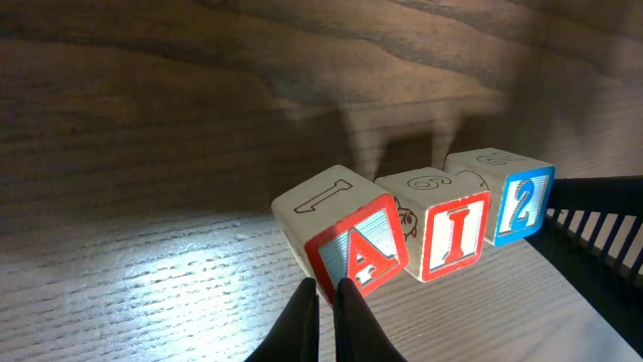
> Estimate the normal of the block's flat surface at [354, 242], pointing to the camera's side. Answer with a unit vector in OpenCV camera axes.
(0.46, 0.23, -0.86)
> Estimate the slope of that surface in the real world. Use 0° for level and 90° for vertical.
4°
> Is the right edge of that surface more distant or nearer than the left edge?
More distant
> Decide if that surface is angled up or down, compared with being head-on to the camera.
Down
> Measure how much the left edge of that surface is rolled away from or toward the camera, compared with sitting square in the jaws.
28° toward
